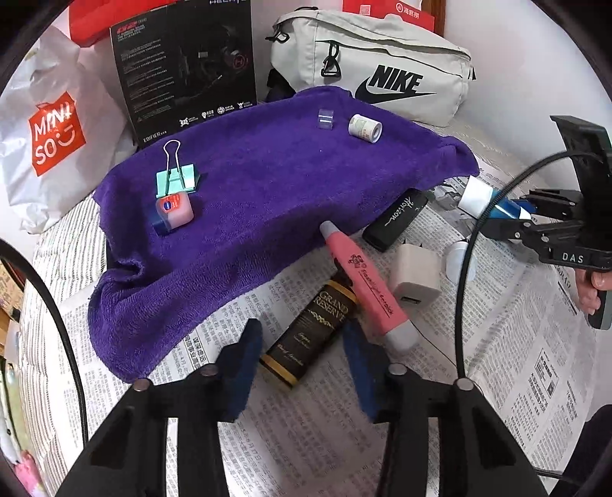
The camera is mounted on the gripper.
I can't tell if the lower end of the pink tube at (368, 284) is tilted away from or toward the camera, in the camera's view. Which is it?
Toward.
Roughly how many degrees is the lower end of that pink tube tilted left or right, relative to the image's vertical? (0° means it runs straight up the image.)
33 degrees right.
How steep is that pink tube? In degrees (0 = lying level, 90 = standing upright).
4 degrees.
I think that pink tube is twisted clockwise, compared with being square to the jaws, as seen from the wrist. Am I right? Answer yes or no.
No.
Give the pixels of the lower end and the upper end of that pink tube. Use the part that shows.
(408, 349) and (324, 221)
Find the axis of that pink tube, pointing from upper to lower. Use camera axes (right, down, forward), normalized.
(0.45, 0.75, -0.49)
